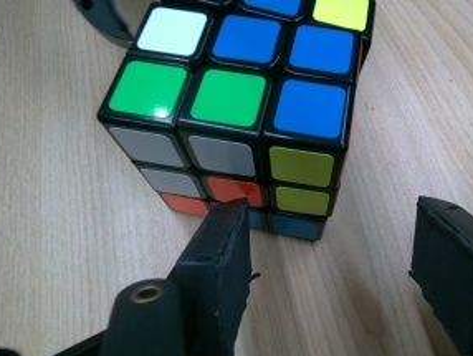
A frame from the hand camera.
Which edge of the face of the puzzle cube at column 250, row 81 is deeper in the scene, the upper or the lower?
upper

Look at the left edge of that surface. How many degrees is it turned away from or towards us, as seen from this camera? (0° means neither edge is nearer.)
5 degrees away

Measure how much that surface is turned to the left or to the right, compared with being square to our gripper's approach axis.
3 degrees right

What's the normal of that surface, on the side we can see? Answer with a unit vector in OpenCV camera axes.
(-0.11, -0.44, -0.89)

